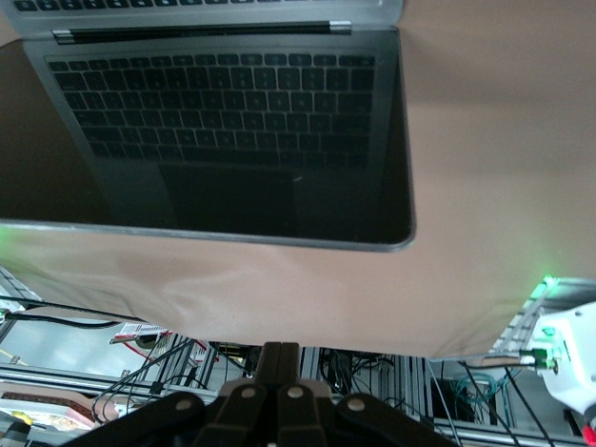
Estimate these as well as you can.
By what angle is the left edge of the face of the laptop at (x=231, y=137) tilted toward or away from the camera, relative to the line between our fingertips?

4° away from the camera

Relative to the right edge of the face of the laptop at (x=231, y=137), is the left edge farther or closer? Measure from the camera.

farther

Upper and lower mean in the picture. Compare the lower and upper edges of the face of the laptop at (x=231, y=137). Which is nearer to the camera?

the lower edge

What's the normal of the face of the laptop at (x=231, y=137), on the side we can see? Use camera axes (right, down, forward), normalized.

[-0.10, -0.70, -0.71]

